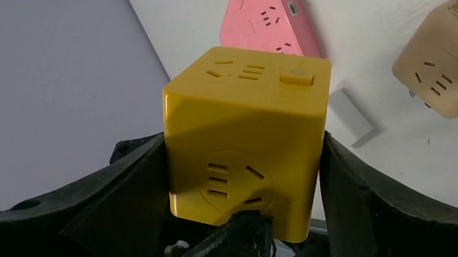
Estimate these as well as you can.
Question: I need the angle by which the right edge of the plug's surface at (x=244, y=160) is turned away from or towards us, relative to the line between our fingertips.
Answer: towards by 12°

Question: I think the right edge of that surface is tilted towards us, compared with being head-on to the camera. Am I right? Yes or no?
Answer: yes

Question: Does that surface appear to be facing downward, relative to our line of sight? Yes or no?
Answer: yes

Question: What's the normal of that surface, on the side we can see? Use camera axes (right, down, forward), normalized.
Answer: [-0.29, 0.48, -0.83]

